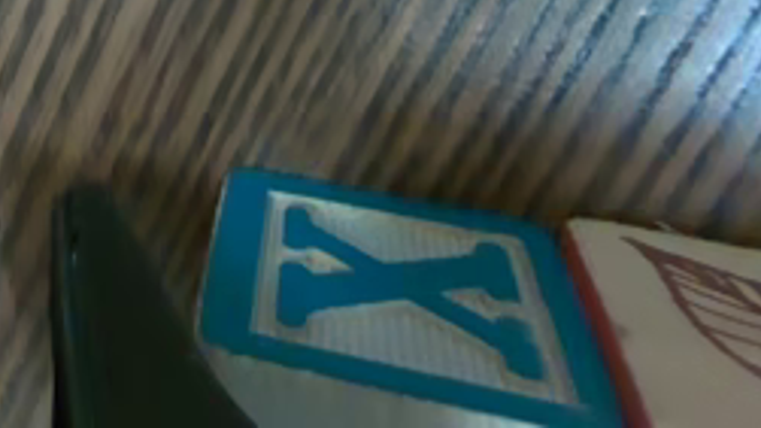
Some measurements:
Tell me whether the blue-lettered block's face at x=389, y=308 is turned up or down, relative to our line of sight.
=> up
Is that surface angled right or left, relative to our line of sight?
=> right
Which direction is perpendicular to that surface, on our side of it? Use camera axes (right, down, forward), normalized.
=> (0.16, -0.81, -0.56)
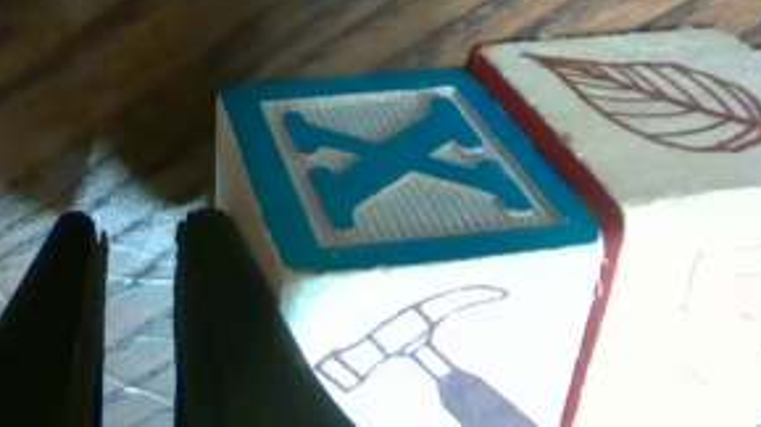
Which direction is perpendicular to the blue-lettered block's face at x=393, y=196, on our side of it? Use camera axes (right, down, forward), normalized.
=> (0.15, -0.75, -0.64)
